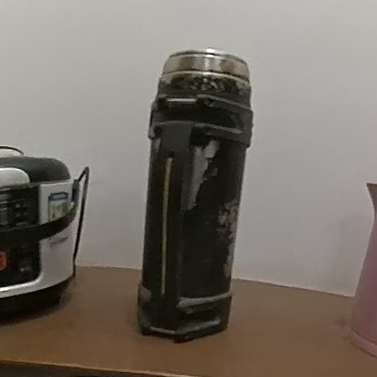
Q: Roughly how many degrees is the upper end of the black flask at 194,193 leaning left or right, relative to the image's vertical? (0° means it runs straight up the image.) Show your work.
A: Ends: upper 204,49; lower 185,341
Result: Right by 4°
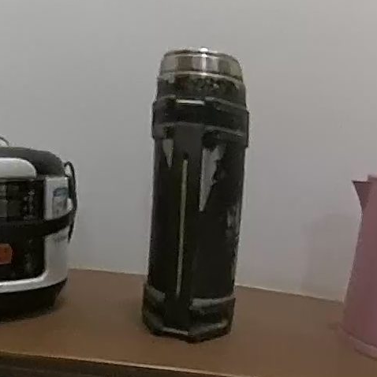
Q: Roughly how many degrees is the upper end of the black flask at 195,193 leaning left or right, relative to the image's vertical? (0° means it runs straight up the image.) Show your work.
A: Ends: upper 198,49; lower 182,339
Result: Right by 3°
